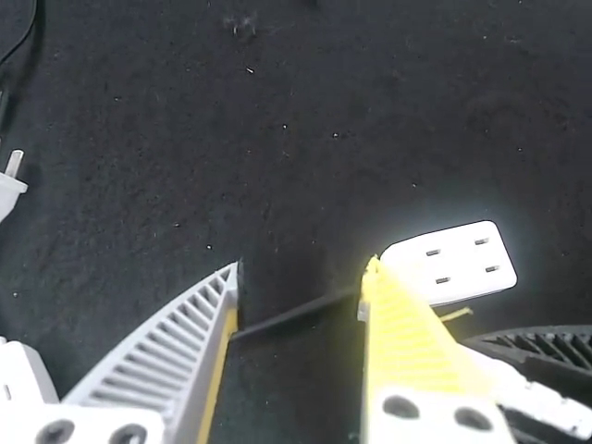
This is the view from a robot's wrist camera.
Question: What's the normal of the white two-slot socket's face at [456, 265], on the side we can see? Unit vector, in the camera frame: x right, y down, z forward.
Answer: x=0.02, y=-0.35, z=-0.94

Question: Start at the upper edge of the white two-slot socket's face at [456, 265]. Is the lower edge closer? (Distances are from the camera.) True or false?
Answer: True.

